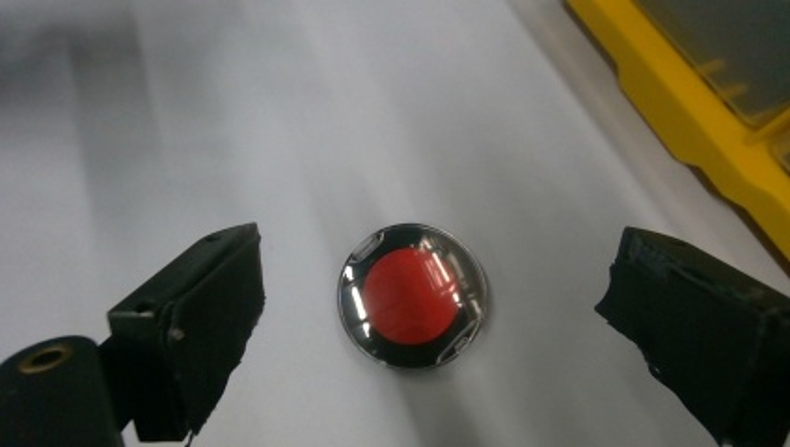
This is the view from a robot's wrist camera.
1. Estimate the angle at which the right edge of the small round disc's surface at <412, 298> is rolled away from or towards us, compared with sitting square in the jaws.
6 deg towards us
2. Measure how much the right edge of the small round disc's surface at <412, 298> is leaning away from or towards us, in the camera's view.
3 deg towards us
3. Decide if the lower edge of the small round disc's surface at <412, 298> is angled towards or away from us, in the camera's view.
towards us
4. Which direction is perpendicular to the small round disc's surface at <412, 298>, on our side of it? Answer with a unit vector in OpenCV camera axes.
[-0.09, -0.35, -0.93]
